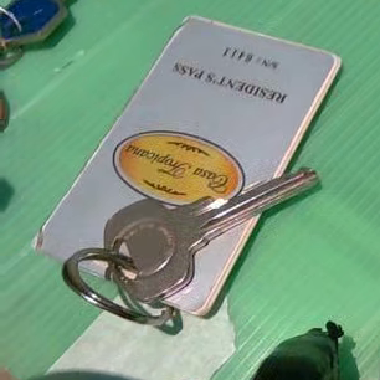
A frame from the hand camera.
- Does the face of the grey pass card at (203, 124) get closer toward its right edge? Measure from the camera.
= yes
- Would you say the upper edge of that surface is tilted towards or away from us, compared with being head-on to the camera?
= away
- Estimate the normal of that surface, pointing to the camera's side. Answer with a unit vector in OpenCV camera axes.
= (-0.39, -0.51, -0.77)
